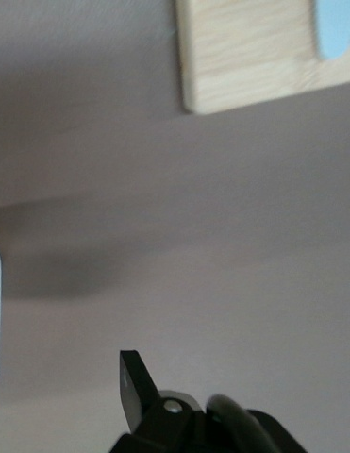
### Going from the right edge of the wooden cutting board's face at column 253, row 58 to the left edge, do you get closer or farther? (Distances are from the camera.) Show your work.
Normal (right, down, forward): (0.26, 0.45, -0.85)
Result: closer

